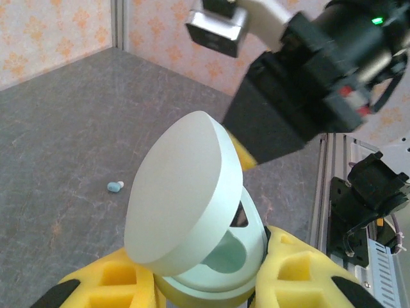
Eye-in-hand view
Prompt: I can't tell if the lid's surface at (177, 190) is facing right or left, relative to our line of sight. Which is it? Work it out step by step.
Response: Normal (right, down, forward): x=-0.68, y=-0.55, z=-0.49
Result: left

